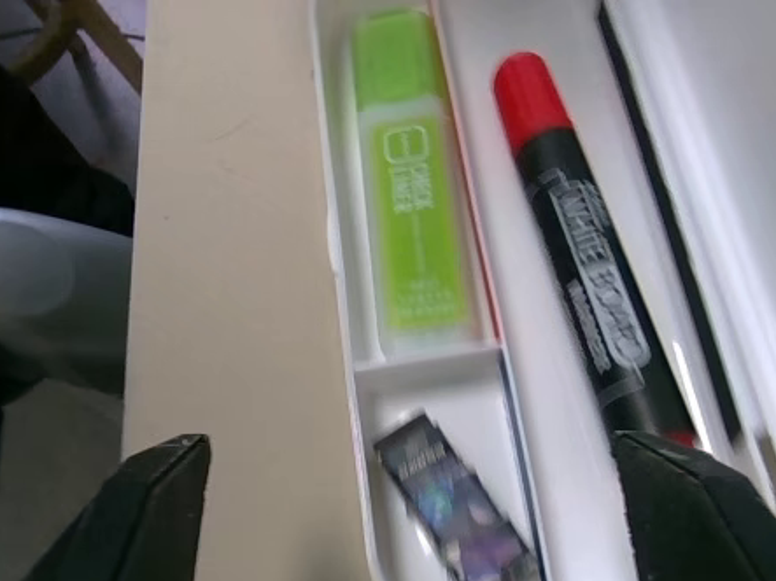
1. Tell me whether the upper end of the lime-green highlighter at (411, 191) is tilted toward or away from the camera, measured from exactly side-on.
Away from the camera
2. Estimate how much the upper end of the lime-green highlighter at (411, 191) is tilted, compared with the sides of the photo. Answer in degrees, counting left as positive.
6
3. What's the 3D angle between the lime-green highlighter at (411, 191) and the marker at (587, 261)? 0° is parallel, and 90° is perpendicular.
7 degrees
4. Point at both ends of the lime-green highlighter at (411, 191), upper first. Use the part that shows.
(393, 10) and (427, 350)
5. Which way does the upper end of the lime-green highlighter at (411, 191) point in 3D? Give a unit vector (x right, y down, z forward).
x=-0.07, y=-0.86, z=0.51
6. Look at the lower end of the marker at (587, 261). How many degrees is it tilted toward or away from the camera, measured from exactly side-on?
Toward the camera by 33 degrees
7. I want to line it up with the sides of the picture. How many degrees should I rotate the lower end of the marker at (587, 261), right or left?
Turn it left by 20 degrees
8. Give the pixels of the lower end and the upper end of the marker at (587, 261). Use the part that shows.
(655, 456) and (513, 55)
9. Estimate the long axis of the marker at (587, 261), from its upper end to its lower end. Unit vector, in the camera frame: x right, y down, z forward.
x=0.18, y=0.82, z=-0.54
